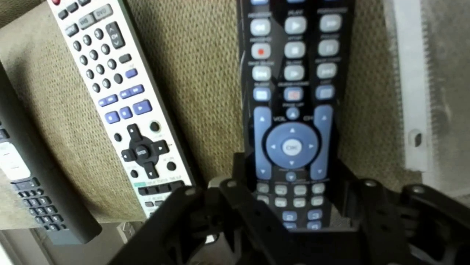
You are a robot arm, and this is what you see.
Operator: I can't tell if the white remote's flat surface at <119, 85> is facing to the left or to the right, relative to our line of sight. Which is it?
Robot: left
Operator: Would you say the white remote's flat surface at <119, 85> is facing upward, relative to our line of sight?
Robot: no
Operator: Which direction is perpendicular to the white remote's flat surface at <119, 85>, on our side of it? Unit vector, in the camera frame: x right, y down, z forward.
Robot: x=-0.28, y=0.33, z=-0.90
